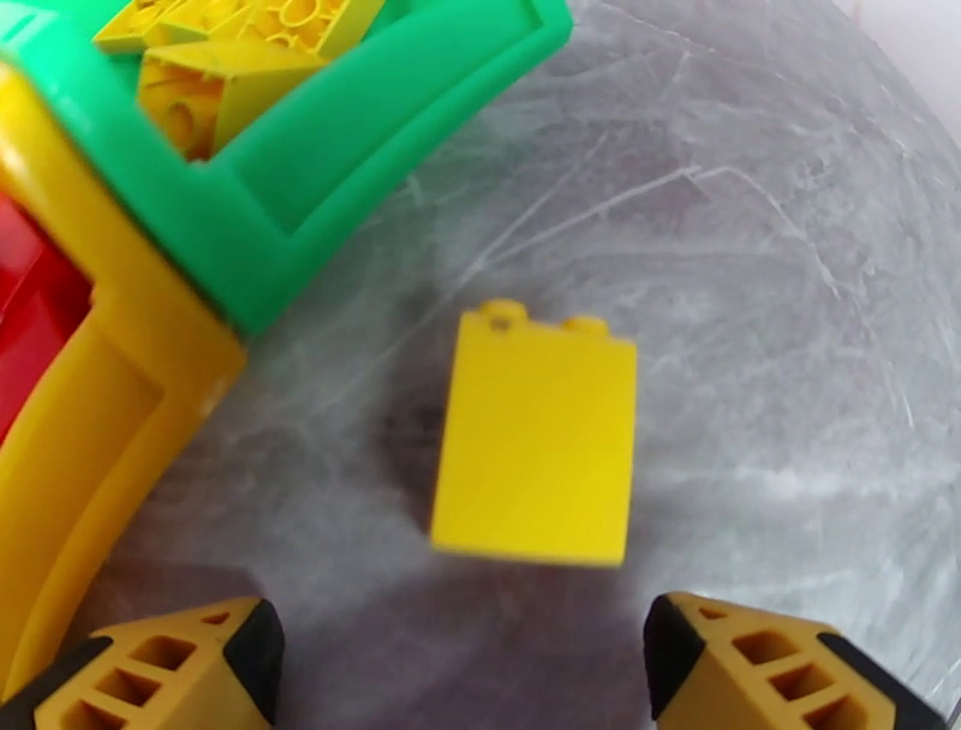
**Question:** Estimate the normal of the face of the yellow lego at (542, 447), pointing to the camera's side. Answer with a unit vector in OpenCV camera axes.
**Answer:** (0.10, -0.27, -0.96)

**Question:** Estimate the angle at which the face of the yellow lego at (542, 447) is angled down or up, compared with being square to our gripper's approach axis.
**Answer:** 42 deg up

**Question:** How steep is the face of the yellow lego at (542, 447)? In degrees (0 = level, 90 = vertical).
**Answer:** 2 deg

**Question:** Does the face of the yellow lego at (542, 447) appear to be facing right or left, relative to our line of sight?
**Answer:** right

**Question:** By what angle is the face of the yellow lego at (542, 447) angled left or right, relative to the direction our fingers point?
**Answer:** 5 deg right

